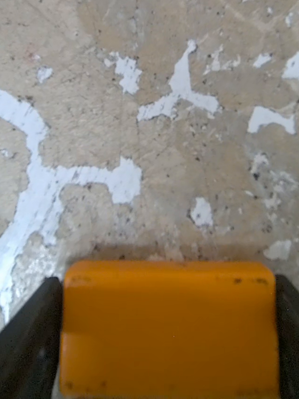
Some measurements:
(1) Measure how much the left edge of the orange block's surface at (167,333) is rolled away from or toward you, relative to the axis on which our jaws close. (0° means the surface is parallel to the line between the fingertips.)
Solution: 0 degrees
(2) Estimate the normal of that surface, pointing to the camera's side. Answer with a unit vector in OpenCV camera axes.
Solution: (-0.04, 0.02, -1.00)
